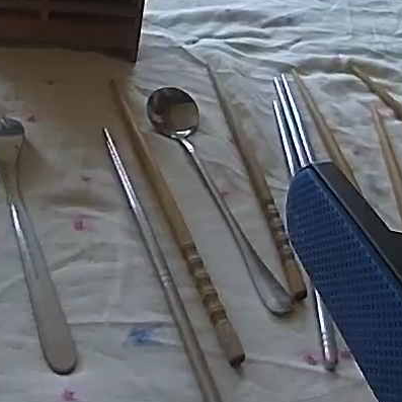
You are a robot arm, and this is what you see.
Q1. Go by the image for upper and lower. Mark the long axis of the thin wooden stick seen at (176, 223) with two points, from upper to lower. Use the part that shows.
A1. (109, 82) and (240, 364)

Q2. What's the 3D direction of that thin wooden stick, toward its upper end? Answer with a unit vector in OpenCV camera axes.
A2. x=-0.35, y=-0.65, z=0.68

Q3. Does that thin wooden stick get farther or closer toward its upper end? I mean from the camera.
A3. Farther.

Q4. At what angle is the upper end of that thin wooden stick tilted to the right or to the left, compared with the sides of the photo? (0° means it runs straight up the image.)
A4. 25° to the left.

